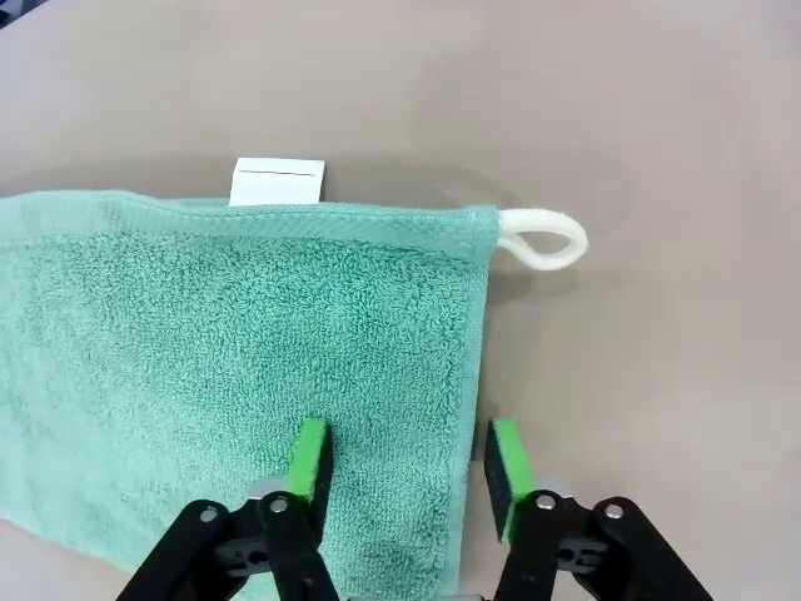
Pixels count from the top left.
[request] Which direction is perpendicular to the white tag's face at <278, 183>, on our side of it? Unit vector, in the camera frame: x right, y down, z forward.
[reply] [-0.05, 0.04, -1.00]
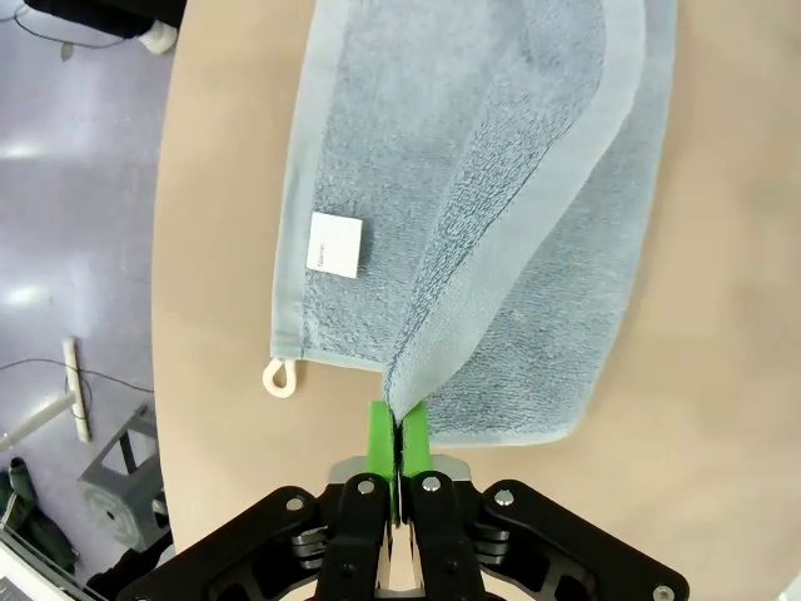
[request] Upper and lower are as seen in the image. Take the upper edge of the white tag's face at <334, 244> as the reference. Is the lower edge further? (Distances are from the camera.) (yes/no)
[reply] yes
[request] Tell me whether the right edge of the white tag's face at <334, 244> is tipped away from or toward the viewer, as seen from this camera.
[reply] toward
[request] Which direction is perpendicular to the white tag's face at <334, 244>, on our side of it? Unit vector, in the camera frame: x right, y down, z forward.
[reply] [-0.25, 0.26, -0.93]
